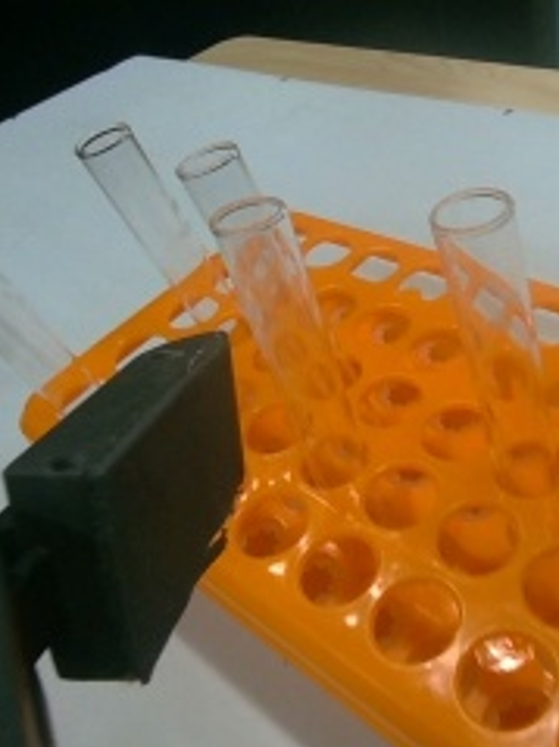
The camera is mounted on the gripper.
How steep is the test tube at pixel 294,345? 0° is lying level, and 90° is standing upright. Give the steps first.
Ends: upper 242,200; lower 344,483
Axis, lower to upper (right, down, forward): x=-0.26, y=-0.68, z=-0.69
Up: x=-0.33, y=-0.69, z=-0.64
Result: 85°
